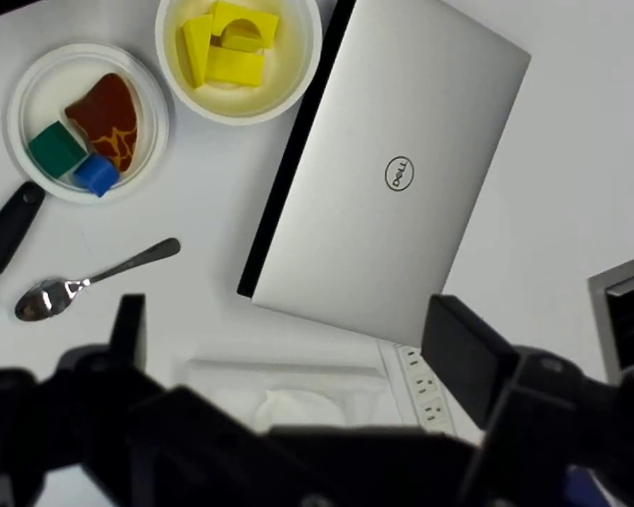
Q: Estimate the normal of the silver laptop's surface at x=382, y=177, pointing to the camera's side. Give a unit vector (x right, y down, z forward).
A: (0.43, 0.16, -0.89)
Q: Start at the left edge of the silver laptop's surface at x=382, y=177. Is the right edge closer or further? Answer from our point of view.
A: further
